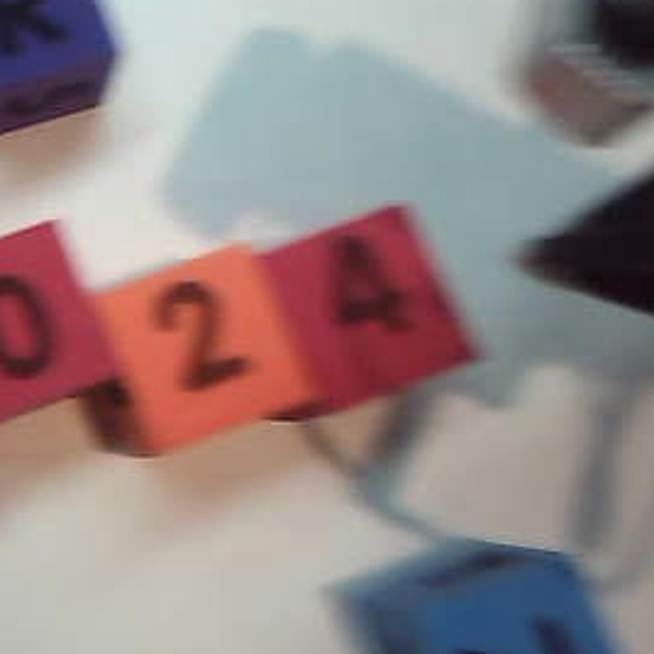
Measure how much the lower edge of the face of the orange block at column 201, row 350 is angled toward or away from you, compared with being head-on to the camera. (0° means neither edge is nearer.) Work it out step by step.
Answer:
Normal (right, down, forward): [0.29, -0.15, -0.94]
Result: 7 deg toward me
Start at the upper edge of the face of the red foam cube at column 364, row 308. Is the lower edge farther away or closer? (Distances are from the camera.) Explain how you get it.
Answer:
Normal (right, down, forward): [0.30, -0.17, -0.94]
Result: closer
